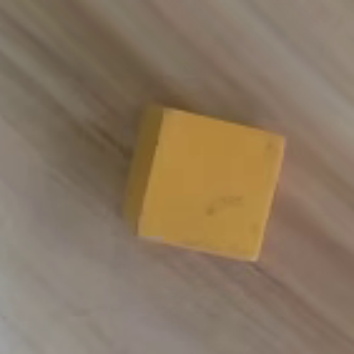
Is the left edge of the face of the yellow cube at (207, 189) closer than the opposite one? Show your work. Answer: Normal (right, down, forward): (0.19, 0.09, -0.98)
Result: Yes
